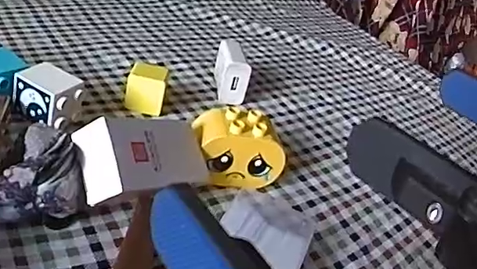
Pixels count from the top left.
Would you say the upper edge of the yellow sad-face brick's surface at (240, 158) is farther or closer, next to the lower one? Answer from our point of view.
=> closer
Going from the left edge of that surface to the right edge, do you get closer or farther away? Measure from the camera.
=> farther away
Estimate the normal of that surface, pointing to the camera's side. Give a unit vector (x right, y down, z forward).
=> (0.21, 0.51, -0.84)
